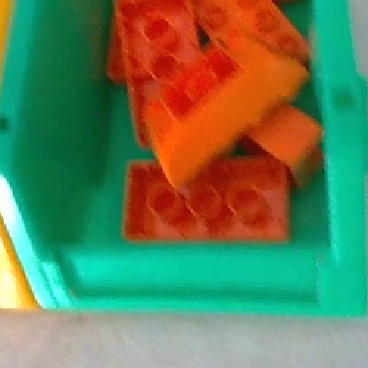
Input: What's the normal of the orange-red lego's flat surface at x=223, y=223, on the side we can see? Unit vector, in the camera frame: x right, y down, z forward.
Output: [-0.26, -0.18, -0.95]
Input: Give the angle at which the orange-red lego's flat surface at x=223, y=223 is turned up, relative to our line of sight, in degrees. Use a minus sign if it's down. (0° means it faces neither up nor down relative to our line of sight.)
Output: 7
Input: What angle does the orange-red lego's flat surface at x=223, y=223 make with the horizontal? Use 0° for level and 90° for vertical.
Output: 6 deg
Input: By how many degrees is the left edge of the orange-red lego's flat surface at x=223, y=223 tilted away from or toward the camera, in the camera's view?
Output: 12 deg away
